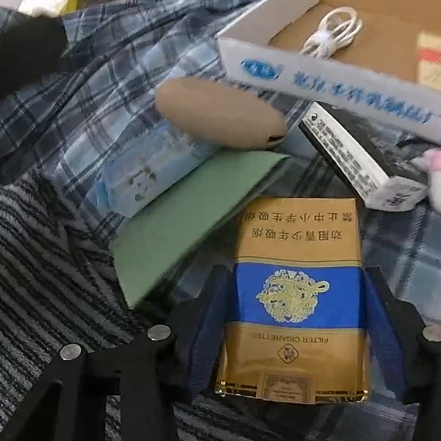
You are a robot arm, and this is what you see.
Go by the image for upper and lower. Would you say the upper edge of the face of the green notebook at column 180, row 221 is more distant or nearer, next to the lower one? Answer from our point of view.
more distant
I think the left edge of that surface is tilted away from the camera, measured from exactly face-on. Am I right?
yep
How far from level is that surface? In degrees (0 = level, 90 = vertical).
23 deg
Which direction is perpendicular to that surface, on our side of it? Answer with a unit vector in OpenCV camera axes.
(-0.51, -0.63, -0.59)
